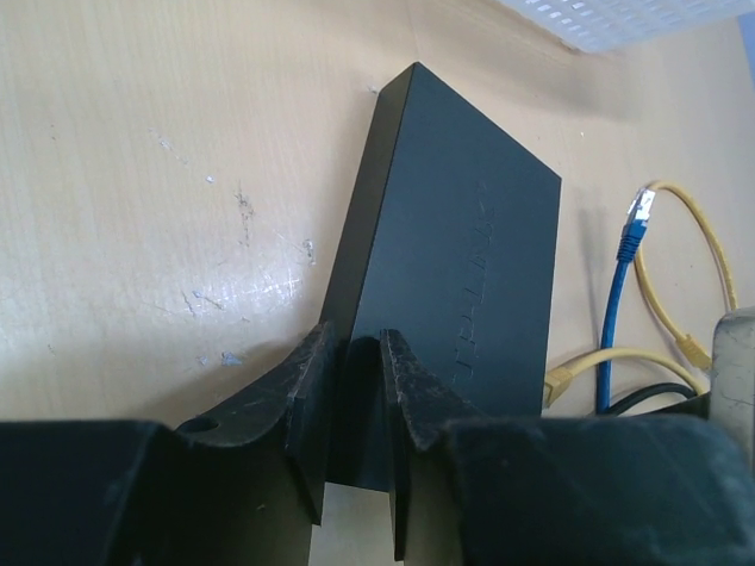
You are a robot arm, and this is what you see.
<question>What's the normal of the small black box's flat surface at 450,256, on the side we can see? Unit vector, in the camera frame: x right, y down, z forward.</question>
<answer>[0.57, -0.14, -0.81]</answer>
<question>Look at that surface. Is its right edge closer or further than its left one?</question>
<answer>Further.</answer>
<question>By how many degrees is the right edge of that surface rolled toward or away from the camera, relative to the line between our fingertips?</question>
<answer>35° away from the camera.</answer>
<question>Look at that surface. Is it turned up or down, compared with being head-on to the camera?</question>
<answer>Up.</answer>
